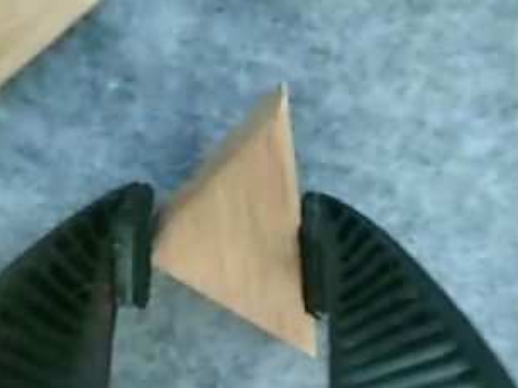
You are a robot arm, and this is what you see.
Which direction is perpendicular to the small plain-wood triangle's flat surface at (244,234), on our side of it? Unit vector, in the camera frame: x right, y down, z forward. (0.01, 0.39, -0.92)
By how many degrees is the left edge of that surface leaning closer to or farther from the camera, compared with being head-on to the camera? 0 degrees
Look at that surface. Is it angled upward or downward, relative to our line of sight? Down
